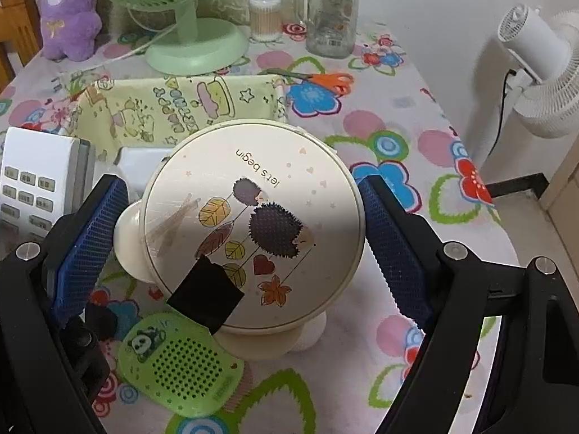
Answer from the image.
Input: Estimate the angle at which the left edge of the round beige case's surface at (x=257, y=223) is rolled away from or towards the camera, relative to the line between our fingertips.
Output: 1 degree towards the camera
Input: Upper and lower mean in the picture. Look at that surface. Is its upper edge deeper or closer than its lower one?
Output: deeper
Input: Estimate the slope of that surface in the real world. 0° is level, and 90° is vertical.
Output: 22 degrees
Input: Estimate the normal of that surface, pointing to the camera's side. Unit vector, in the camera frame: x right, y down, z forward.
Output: x=0.15, y=-0.21, z=-0.97
